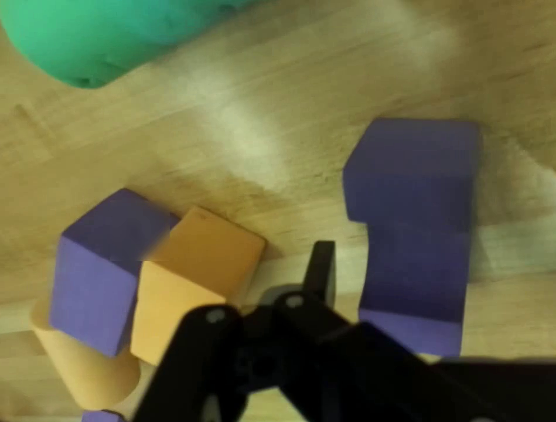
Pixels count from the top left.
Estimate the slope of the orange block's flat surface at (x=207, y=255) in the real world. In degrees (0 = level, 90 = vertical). 87 degrees.
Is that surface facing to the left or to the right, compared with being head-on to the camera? To the right.
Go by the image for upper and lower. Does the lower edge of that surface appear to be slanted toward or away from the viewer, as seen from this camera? Toward the viewer.
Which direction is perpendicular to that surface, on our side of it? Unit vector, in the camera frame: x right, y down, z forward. [0.26, -0.65, -0.71]
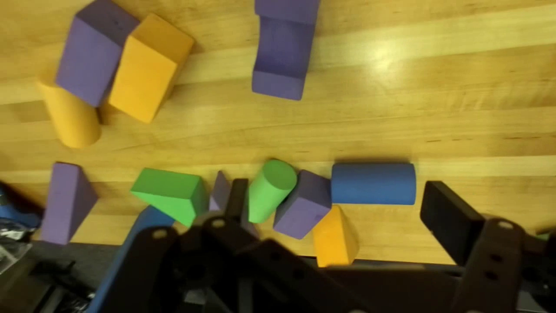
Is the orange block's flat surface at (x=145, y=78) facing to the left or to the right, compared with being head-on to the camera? To the left.
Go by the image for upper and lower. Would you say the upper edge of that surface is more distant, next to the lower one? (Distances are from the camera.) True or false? False.
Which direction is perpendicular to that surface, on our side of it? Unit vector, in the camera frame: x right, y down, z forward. [-0.13, 0.69, -0.71]
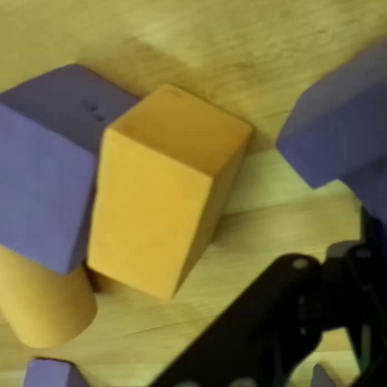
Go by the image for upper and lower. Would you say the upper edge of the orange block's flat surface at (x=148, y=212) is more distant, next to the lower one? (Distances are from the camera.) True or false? False.
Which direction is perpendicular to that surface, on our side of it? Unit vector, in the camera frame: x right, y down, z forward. [-0.42, 0.55, -0.72]
